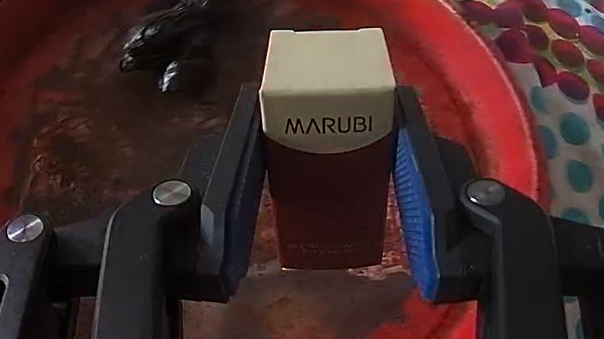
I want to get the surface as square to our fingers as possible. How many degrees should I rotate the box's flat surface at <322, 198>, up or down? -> Turn it 6° up
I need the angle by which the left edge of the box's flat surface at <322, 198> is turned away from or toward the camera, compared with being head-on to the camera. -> 2° away from the camera
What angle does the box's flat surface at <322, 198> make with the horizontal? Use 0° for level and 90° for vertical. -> 72°
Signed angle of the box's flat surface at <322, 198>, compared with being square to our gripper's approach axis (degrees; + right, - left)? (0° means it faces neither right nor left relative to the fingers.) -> -1
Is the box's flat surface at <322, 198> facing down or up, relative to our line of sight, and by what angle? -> 47° down
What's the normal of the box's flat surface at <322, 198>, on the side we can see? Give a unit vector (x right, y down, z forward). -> [-0.06, 0.69, -0.72]
